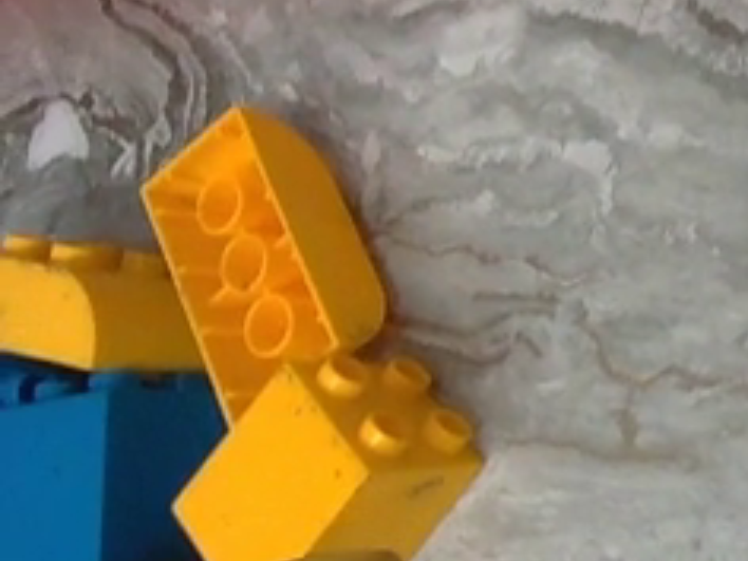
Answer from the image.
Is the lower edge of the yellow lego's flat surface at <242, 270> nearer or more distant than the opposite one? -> Nearer.
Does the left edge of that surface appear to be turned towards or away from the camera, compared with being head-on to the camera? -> Away from the camera.
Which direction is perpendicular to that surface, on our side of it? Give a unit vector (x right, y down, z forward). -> (-0.67, -0.13, -0.73)
